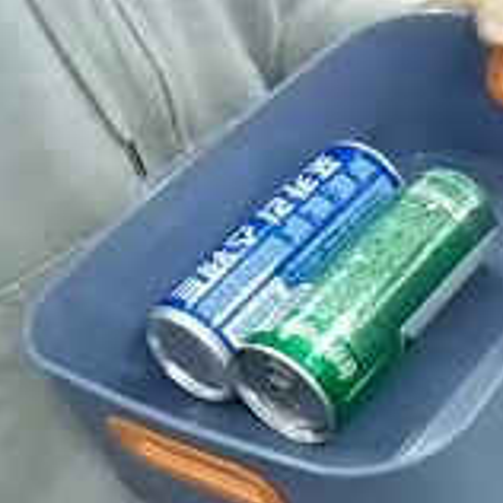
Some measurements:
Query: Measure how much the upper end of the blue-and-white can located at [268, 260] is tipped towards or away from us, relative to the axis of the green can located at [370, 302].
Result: away by 2°
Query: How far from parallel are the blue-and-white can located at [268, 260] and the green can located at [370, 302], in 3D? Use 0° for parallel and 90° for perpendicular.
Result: 2°
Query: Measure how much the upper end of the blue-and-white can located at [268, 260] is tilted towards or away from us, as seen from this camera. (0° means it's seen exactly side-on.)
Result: away by 34°
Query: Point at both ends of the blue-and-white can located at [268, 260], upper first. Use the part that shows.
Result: [378, 152] and [162, 371]
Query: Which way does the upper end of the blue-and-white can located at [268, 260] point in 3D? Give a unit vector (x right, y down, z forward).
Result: x=0.59, y=-0.60, z=0.55
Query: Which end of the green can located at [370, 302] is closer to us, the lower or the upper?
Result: lower
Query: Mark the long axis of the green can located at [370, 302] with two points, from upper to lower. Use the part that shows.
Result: [479, 186] and [265, 422]
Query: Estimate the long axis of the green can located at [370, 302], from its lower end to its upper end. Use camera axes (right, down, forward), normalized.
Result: x=0.60, y=-0.61, z=0.51
